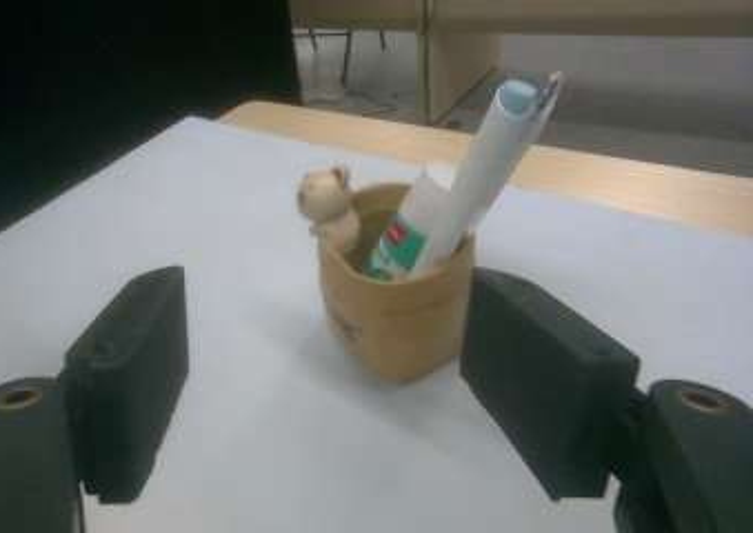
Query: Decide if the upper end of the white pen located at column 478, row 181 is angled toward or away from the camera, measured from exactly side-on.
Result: toward the camera
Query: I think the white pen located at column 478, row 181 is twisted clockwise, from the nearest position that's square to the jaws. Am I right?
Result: yes
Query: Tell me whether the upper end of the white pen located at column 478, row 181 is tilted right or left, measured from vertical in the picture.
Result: right
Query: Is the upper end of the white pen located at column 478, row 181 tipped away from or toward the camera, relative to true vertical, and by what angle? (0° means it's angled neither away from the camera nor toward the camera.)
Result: 4° toward the camera
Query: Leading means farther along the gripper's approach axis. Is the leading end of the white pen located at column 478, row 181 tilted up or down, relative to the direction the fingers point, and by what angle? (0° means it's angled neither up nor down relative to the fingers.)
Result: 57° down
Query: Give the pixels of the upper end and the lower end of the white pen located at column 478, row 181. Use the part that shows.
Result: column 546, row 67 and column 419, row 280
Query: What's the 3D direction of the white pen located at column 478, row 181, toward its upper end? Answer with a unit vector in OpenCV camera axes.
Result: [0.28, -0.62, -0.73]
